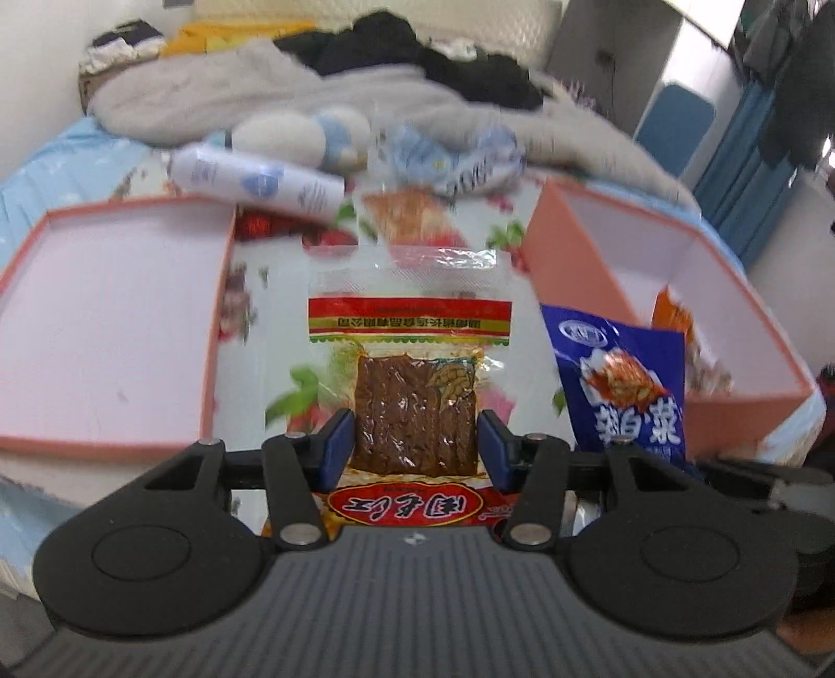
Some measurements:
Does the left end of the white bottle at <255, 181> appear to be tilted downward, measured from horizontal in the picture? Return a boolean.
false
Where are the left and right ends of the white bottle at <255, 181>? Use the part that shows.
<169, 160> and <340, 206>
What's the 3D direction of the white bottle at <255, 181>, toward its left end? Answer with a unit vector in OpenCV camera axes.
(-0.88, -0.20, -0.44)
